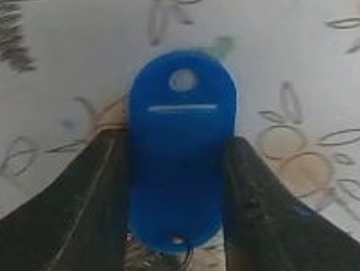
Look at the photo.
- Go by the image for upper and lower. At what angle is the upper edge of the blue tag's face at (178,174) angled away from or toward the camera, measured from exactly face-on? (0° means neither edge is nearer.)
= Toward by 30 degrees.
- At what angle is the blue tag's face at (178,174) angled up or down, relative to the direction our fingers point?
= Up by 29 degrees.
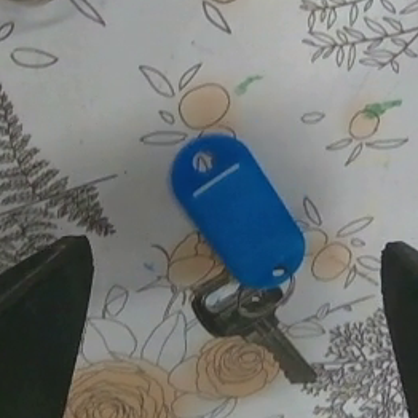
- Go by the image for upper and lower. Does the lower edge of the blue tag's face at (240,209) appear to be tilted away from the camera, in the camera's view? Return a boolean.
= True
